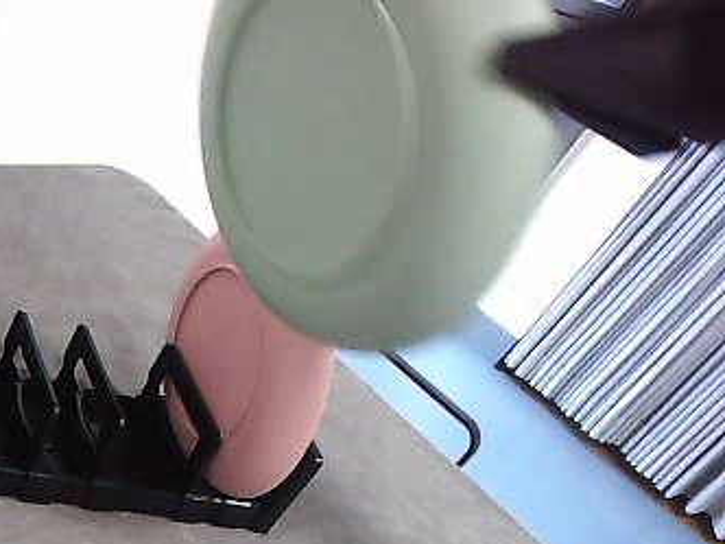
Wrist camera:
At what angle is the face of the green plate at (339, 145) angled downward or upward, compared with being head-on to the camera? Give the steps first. Normal (right, down, forward): [-0.70, 0.22, -0.68]
Result: Down by 13°
